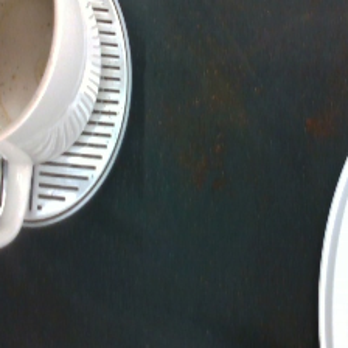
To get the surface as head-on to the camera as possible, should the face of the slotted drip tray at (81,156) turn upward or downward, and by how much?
Turn it down by 3 degrees.
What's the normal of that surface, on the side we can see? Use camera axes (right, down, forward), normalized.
x=-0.03, y=-0.01, z=-1.00
